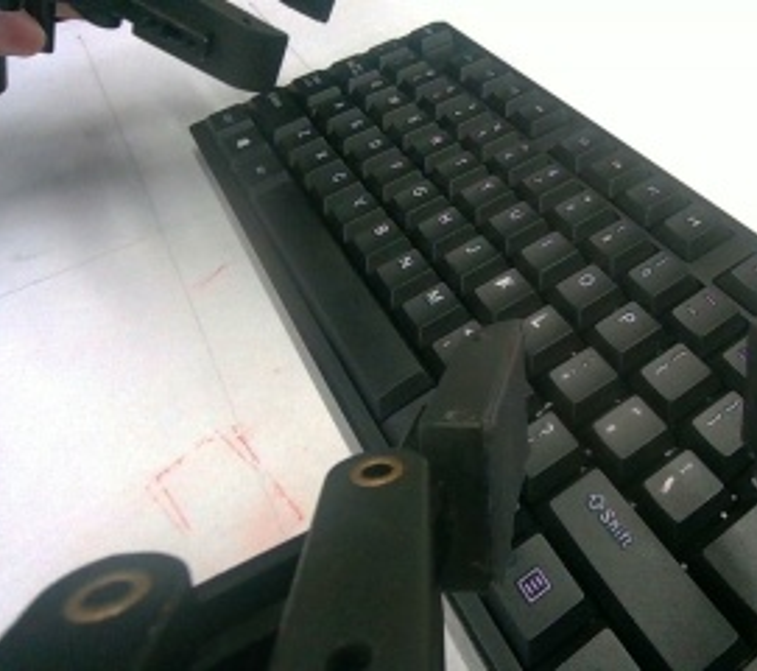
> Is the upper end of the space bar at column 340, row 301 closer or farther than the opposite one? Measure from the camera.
farther
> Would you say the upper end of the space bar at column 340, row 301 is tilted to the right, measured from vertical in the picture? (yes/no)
no
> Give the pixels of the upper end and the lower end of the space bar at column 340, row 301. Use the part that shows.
column 268, row 188 and column 406, row 404
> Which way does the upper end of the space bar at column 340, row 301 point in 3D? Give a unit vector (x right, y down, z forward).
[-0.38, -0.60, 0.71]
